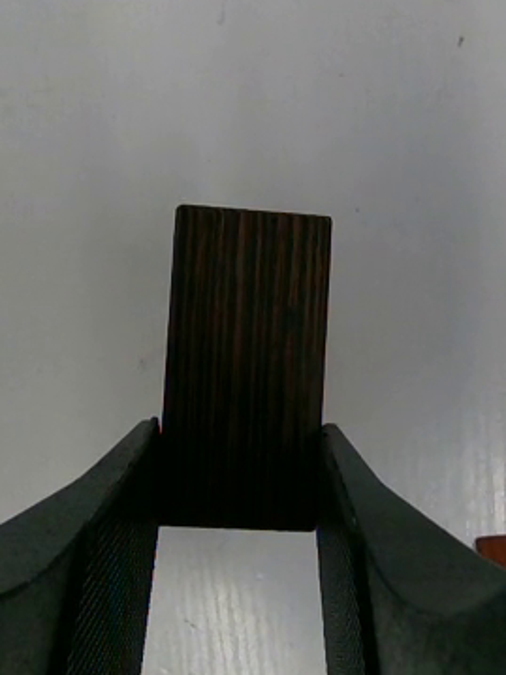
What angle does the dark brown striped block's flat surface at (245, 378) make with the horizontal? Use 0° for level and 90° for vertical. 5 deg
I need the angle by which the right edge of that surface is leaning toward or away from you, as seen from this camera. 2 deg away
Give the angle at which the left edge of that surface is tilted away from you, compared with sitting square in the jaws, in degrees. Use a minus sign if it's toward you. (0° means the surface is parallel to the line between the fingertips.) -4
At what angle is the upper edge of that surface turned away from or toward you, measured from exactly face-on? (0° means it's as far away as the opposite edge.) 1 deg away
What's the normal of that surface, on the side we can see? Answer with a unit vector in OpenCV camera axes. x=0.04, y=-0.08, z=-1.00
